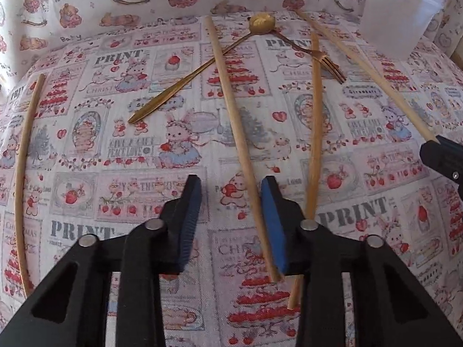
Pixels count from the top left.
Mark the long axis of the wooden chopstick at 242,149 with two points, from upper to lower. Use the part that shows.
208,16 and 273,282

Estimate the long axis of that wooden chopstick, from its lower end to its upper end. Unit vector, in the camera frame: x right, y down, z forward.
[-0.19, -0.92, 0.34]

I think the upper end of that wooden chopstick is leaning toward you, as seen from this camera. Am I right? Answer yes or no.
no

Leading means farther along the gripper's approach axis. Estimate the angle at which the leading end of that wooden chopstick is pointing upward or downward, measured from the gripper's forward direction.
up by 41 degrees

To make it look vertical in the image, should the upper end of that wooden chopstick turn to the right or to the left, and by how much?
turn it right by 14 degrees

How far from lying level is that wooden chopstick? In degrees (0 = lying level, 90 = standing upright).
1 degree

